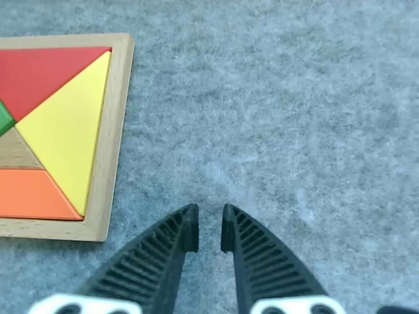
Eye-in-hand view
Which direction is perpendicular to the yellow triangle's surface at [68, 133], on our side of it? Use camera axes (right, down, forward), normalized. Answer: (-0.10, -0.29, -0.95)
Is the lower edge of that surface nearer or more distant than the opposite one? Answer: nearer
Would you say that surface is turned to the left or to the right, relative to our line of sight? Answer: left
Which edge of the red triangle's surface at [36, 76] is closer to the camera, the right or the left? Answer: right
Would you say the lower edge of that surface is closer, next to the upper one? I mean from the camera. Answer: yep
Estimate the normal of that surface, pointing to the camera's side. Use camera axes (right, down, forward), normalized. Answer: (-0.12, -0.30, -0.95)
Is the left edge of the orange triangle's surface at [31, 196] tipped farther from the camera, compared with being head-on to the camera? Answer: yep
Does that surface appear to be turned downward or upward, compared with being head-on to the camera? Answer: up
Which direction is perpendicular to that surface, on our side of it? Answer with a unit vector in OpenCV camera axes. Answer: (-0.11, -0.27, -0.96)
